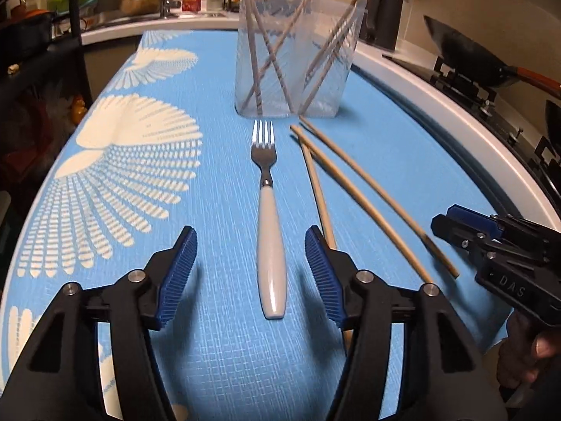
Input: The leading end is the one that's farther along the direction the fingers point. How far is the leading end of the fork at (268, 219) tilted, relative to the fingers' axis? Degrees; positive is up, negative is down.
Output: 23
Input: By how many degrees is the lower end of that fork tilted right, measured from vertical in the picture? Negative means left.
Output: 4
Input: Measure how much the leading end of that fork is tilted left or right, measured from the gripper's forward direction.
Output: 0°
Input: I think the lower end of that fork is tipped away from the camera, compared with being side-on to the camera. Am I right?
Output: no
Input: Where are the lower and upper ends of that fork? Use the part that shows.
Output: (274, 318) and (261, 120)
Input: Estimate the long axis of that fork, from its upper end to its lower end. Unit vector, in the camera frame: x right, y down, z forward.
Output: (0.09, 0.74, -0.66)
